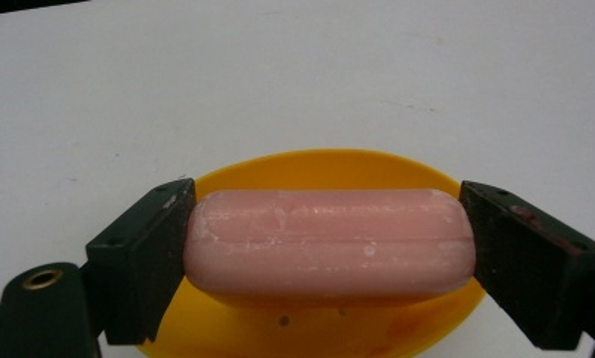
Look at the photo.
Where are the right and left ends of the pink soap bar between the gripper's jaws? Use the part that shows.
(473, 248) and (184, 248)
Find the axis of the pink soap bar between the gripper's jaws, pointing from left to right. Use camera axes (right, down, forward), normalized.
x=1.00, y=0.00, z=0.00
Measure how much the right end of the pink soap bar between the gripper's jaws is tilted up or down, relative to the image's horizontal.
0 degrees
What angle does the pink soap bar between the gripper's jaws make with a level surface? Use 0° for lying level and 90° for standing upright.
0 degrees
